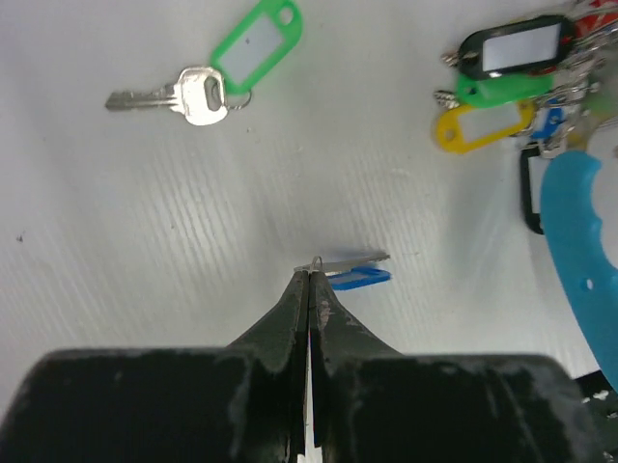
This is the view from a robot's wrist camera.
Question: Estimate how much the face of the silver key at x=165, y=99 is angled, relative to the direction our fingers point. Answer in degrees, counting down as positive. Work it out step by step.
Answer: Normal (right, down, forward): x=0.09, y=0.17, z=-0.98
Fingers: x=0.00, y=-0.77, z=0.64
Result: -41

